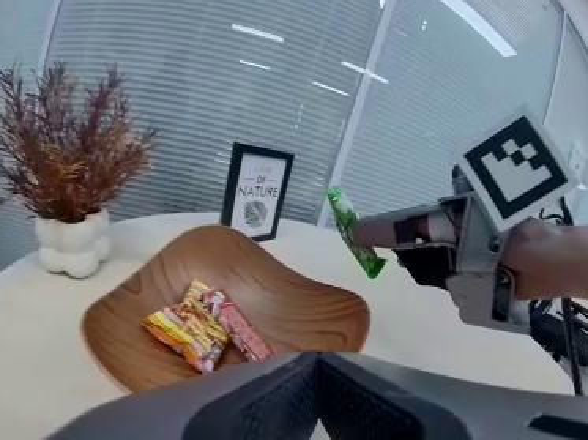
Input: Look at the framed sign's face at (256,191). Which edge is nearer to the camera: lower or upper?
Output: upper
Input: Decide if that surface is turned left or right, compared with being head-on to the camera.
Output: right
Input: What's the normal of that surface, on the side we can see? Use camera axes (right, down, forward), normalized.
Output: [0.75, 0.35, -0.56]
